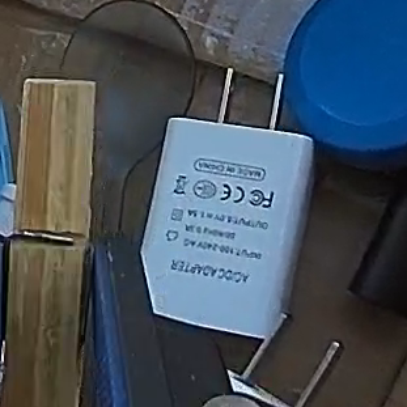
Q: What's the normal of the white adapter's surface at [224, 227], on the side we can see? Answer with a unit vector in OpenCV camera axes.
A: (-0.19, -0.18, -0.97)
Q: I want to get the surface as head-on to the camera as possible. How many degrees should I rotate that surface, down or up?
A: Turn it 9 degrees down.
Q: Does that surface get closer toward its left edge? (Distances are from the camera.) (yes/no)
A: No.
